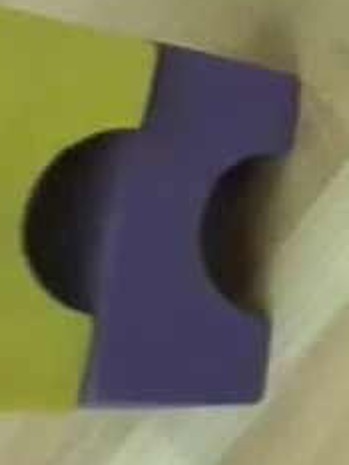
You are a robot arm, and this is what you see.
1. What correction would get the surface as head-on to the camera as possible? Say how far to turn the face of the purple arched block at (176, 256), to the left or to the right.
turn it to the left by 37 degrees
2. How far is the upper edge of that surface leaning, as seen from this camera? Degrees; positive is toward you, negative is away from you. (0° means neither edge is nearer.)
-2
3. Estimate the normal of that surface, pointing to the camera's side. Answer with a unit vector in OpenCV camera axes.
[0.61, -0.04, -0.79]
